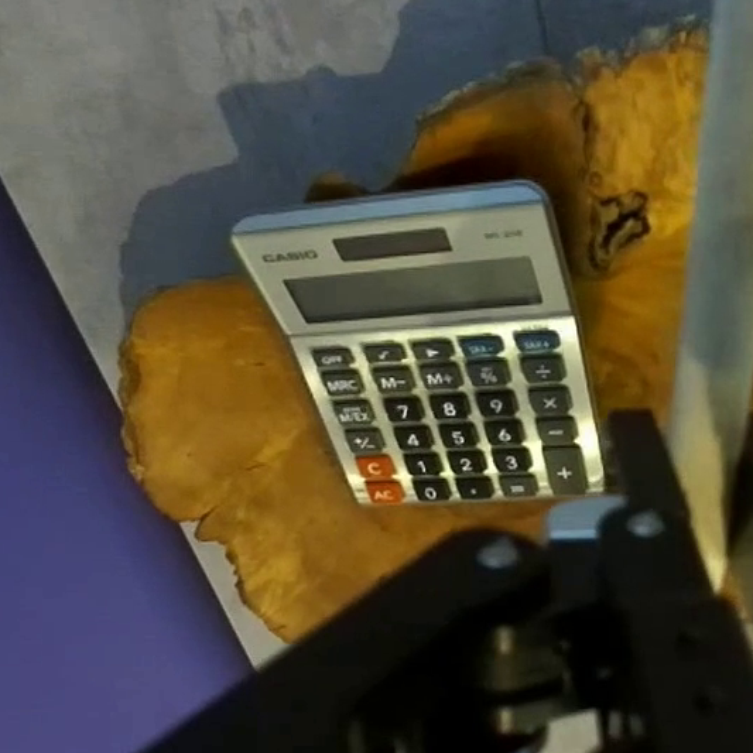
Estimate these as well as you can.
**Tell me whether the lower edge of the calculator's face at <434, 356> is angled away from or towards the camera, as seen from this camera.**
away

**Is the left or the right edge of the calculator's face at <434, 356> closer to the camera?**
right

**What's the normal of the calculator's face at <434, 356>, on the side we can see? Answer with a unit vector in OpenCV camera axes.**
[-0.18, 0.70, -0.69]

